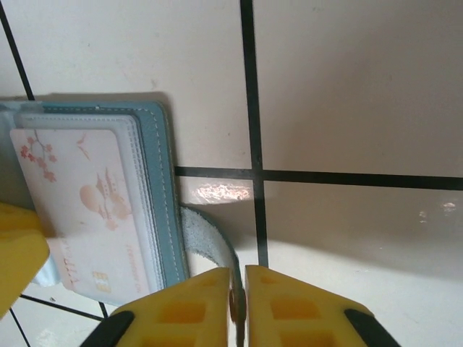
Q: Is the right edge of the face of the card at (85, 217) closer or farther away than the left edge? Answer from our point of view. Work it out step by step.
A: Normal (right, down, forward): x=-0.33, y=0.36, z=-0.87
Result: closer
